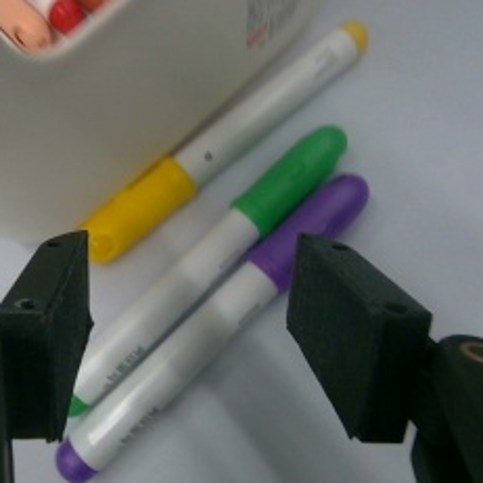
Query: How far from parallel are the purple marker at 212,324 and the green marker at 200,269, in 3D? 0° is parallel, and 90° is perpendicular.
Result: 1°.
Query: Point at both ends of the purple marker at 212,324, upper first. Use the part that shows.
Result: 355,175 and 64,477
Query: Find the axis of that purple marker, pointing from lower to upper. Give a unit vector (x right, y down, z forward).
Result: [0.67, -0.70, 0.22]
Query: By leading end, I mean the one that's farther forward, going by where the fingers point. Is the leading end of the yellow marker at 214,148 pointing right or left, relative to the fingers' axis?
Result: Right.
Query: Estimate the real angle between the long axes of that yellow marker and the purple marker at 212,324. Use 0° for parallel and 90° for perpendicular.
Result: 7°.
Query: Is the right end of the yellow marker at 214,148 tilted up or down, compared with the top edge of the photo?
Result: Up.
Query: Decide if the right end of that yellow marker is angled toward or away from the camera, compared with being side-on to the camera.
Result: Away from the camera.
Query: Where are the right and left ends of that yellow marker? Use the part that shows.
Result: 365,29 and 84,250
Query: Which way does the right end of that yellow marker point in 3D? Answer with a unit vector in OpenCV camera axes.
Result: [0.73, -0.62, 0.28]
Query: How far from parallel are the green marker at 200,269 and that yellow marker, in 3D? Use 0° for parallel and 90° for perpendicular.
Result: 6°.
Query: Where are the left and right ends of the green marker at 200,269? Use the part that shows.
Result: 61,406 and 340,129
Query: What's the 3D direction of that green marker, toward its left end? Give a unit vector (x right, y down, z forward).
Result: [-0.68, 0.70, -0.22]
